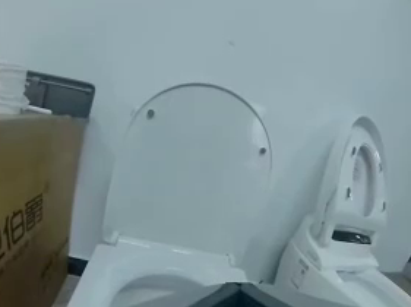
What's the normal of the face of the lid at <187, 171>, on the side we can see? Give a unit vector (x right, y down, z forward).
x=0.18, y=0.07, z=-0.98
